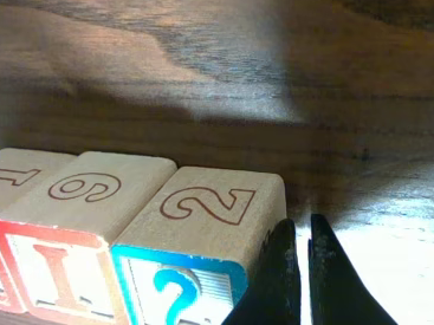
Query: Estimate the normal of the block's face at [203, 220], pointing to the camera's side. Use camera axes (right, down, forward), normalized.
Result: [-0.14, -0.83, -0.54]
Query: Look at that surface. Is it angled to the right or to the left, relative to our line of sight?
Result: left
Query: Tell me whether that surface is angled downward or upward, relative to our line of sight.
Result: up
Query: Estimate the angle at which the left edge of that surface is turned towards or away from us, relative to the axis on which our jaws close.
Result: away by 3°
